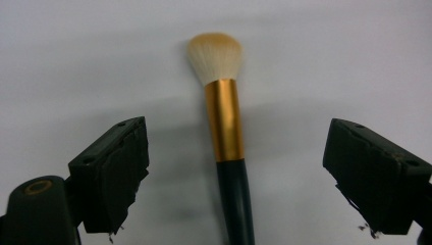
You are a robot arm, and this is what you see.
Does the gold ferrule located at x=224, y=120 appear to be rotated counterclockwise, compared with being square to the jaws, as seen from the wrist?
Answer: Yep.
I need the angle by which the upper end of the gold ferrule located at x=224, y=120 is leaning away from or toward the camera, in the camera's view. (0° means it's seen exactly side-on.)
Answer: Away by 3°.
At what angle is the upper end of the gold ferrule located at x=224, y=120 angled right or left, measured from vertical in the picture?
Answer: Left by 10°.
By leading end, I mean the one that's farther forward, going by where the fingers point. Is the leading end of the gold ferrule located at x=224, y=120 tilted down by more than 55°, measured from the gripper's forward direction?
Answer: Nope.
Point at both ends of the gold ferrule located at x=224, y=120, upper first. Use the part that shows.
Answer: x=217, y=80 and x=231, y=160
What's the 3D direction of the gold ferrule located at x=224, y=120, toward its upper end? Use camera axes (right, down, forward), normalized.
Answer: x=-0.18, y=-0.98, z=0.06
